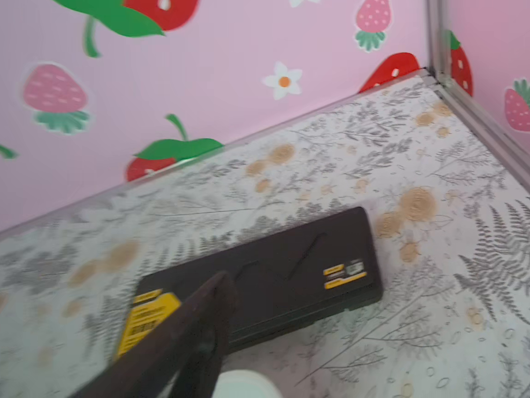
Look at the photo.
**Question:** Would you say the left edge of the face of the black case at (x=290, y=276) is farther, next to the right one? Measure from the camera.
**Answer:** yes

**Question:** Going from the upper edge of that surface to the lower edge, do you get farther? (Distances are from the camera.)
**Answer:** no

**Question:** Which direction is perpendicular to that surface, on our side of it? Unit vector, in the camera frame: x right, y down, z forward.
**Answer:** x=-0.40, y=-0.60, z=-0.69

